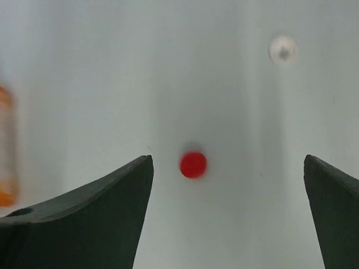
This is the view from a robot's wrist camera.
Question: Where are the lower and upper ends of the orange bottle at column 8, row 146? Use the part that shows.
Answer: column 10, row 206 and column 5, row 86

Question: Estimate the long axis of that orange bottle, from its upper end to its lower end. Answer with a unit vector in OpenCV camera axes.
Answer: (0.15, 0.97, -0.21)

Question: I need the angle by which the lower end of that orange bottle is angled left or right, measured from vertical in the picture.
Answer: 2 degrees right

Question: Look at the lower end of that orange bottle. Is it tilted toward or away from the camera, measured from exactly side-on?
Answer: toward

